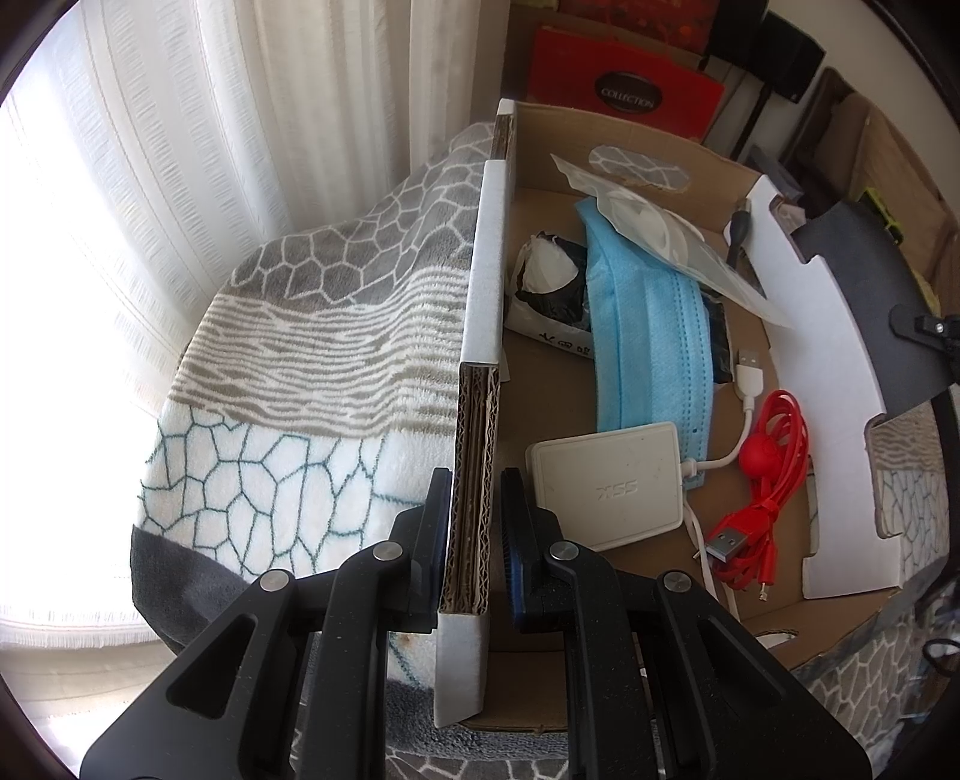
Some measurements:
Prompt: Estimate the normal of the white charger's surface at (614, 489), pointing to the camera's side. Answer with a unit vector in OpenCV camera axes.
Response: [0.06, -0.17, -0.98]

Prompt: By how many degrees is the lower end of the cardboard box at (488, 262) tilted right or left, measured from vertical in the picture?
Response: 6° left

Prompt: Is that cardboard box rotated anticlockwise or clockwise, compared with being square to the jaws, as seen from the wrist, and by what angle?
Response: 6° clockwise

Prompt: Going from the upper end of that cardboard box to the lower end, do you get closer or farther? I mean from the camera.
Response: Closer

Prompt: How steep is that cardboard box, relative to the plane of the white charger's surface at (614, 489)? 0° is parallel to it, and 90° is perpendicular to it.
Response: 15°

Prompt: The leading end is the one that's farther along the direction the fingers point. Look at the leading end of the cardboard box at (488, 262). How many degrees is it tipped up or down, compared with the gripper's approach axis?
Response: 50° up

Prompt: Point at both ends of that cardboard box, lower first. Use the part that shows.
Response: (477, 367) and (498, 158)

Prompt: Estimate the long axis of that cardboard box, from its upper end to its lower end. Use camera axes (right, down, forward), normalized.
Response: [-0.08, 0.90, -0.42]

